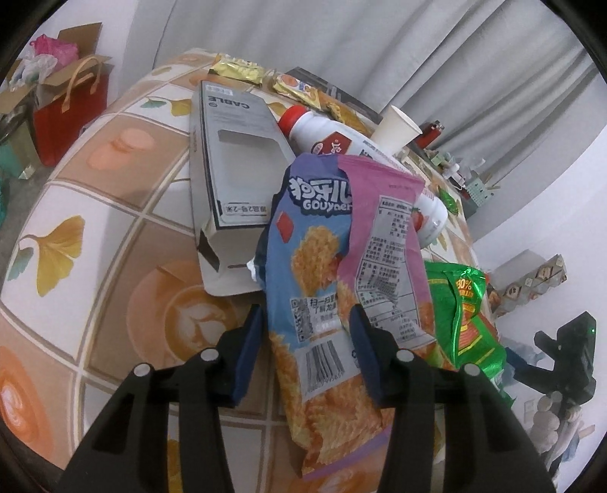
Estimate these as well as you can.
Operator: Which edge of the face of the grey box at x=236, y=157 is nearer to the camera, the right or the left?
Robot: Left.
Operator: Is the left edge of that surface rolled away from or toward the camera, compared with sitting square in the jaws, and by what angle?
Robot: Toward by 30°.
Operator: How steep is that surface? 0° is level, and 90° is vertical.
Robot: 3°.
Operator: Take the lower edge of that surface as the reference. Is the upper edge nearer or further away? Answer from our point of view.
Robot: Further away.
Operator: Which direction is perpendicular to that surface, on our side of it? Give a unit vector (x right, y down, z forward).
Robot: [0.51, -0.48, -0.71]
